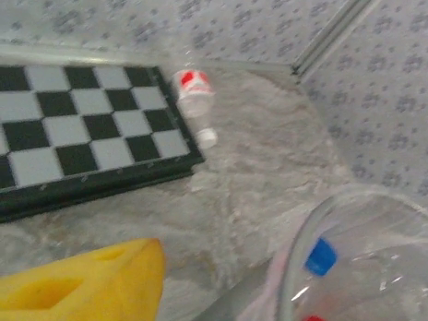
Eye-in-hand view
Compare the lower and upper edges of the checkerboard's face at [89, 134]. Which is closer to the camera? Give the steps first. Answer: Normal (right, down, forward): (0.44, -0.50, -0.74)
Result: lower
